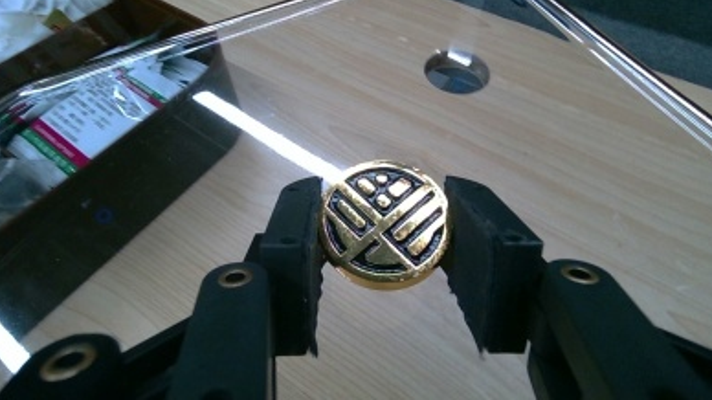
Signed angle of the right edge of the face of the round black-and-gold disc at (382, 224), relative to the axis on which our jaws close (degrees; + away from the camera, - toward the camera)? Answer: -4
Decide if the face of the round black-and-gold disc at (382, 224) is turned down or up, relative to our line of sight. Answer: Up.
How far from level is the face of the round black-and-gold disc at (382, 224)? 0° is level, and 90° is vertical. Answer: 6°.
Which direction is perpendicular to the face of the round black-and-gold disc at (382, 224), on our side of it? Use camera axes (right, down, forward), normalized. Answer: (-0.04, -0.43, -0.90)
